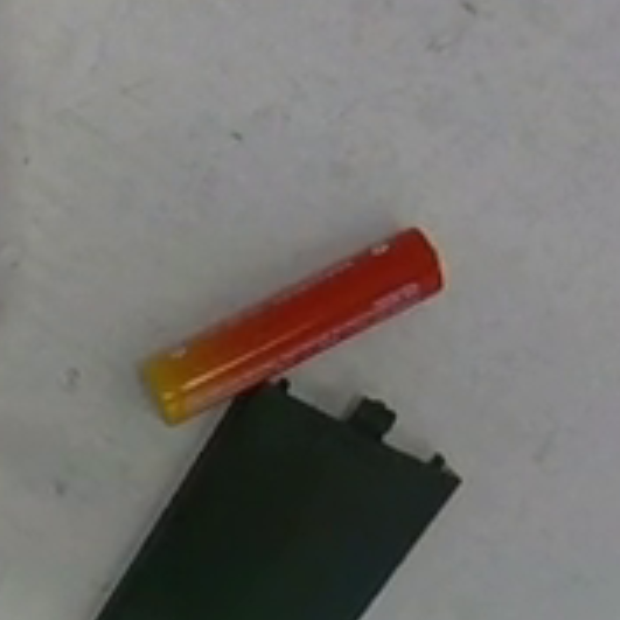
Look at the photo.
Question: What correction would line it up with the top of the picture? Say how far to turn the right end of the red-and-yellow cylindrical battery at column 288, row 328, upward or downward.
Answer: Turn it down by 28 deg

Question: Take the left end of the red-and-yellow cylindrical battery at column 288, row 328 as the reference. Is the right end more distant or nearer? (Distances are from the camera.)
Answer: More distant

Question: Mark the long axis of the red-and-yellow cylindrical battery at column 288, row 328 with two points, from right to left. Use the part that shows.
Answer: column 434, row 252 and column 153, row 398

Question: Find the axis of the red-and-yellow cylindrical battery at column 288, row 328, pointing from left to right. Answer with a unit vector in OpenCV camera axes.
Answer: (0.88, -0.43, 0.17)

